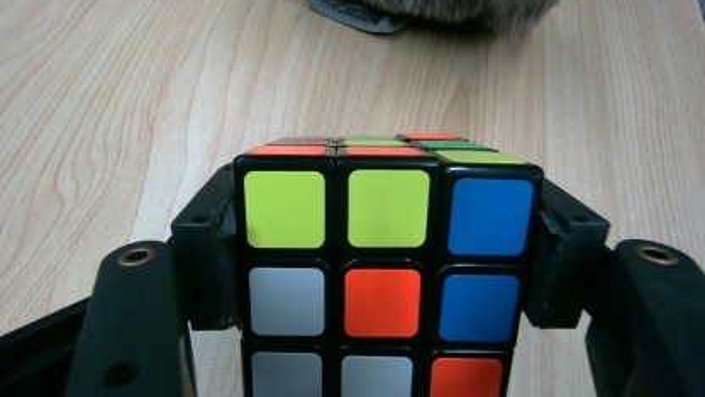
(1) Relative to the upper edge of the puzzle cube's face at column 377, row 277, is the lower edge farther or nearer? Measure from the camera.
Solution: farther
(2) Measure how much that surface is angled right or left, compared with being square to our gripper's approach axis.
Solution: 0°
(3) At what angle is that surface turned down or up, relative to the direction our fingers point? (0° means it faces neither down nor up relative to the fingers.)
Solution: up by 7°
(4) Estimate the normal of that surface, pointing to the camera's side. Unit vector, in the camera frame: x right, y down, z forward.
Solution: [0.01, 0.21, -0.98]
